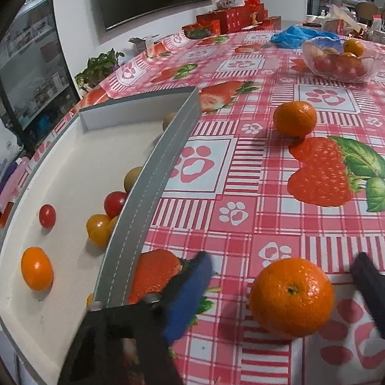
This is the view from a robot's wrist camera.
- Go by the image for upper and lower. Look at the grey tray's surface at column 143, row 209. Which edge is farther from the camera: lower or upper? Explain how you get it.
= Normal (right, down, forward): x=0.94, y=0.09, z=-0.34
Result: lower
